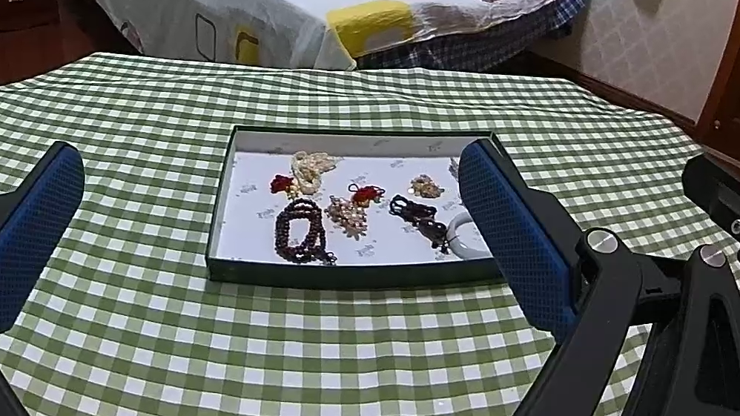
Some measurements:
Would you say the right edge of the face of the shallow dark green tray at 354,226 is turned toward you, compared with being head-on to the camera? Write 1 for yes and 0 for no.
0
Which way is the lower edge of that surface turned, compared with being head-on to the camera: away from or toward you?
Toward me.
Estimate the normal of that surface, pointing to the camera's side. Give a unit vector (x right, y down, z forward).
(0.15, -0.71, -0.68)
